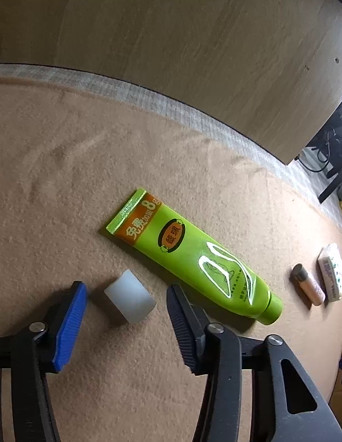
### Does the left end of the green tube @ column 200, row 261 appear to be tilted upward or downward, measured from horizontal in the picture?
up

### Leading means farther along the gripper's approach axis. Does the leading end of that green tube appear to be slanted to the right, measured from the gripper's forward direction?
no

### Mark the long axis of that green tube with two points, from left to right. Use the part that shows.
column 120, row 205 and column 276, row 319

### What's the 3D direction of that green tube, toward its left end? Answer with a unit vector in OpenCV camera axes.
[-0.82, -0.57, -0.04]

